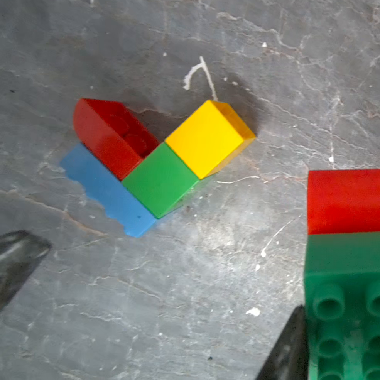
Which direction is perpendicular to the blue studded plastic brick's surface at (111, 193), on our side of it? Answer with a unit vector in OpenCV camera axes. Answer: x=-0.45, y=0.23, z=-0.86
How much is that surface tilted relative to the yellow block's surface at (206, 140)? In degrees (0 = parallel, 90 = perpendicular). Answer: 1°
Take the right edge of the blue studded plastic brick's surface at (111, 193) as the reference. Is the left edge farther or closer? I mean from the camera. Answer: Farther
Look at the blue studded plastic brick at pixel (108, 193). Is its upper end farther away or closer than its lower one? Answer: Farther away
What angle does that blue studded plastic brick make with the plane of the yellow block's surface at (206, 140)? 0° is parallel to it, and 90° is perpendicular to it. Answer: 1°
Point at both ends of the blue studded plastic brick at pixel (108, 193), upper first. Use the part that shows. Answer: (66, 149) and (145, 231)
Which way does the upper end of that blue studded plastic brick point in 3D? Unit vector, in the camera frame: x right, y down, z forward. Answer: x=-0.63, y=-0.77, z=0.13
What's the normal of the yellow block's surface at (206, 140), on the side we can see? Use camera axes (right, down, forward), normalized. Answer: x=-0.45, y=0.24, z=-0.86
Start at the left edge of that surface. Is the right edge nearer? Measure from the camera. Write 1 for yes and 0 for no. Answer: 1
